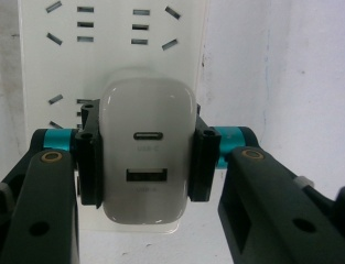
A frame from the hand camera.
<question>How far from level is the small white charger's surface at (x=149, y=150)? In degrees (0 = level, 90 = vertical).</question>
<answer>0 degrees</answer>
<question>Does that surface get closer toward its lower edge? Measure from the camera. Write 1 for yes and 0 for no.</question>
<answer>0</answer>
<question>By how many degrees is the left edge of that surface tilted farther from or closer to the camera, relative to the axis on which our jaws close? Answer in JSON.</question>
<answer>{"direction": "none", "degrees": 0}</answer>
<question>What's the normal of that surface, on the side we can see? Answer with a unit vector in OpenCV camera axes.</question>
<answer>x=0.21, y=0.27, z=-0.94</answer>
